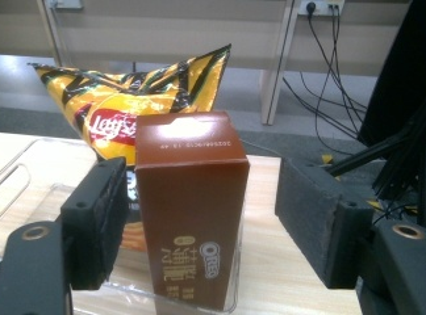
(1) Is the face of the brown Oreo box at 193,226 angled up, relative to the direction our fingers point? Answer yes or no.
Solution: No
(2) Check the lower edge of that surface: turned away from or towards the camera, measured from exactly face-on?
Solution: Away
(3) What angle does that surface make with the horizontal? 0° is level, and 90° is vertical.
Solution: 88°
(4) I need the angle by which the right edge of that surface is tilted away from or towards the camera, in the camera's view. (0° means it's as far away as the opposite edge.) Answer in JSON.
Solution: {"direction": "away", "degrees": 10}
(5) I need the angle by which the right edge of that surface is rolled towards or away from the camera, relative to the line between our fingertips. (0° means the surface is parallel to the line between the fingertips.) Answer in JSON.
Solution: {"direction": "away", "degrees": 4}
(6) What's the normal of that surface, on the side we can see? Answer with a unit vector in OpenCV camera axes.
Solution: x=0.16, y=0.62, z=-0.77
